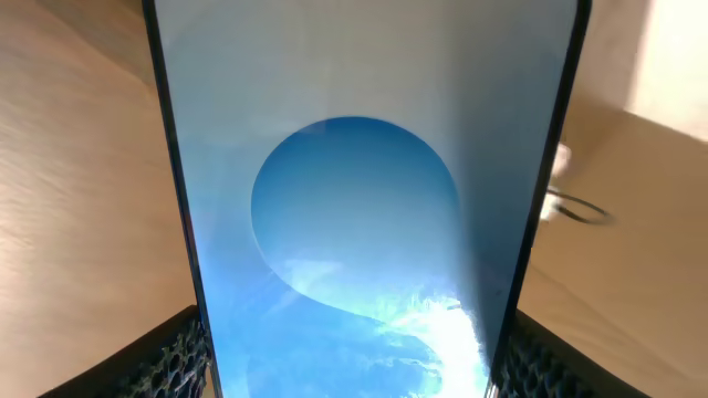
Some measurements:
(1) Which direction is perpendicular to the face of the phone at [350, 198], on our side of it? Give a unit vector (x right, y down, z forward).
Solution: [-0.04, 0.36, -0.93]
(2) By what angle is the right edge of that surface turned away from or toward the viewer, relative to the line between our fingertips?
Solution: Toward the viewer by 2°
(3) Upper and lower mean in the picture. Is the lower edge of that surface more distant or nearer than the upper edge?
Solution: More distant
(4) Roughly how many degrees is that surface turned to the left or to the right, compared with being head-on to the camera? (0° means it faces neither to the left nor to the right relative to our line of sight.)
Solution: To the left by 3°
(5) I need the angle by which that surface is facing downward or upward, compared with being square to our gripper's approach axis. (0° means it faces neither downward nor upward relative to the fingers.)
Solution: Upward by 5°
